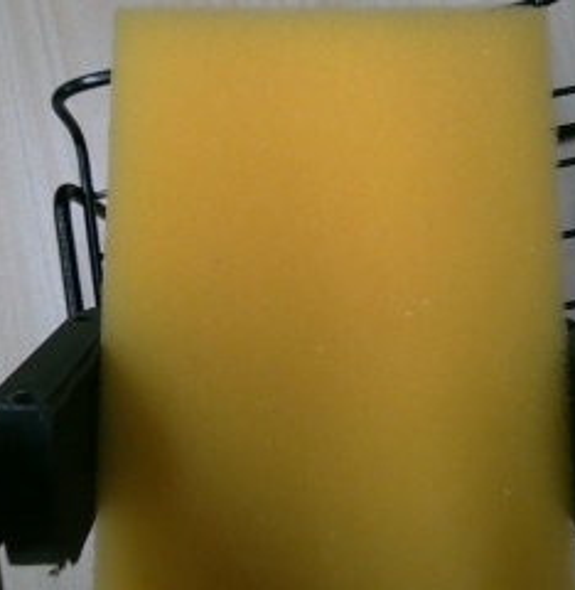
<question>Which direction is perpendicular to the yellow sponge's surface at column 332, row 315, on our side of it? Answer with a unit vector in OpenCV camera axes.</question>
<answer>(0.03, -0.05, -1.00)</answer>
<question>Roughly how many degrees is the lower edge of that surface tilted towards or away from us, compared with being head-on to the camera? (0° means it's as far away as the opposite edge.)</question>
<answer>1° towards us</answer>
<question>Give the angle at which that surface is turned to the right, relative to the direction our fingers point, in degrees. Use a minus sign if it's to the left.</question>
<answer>-1</answer>
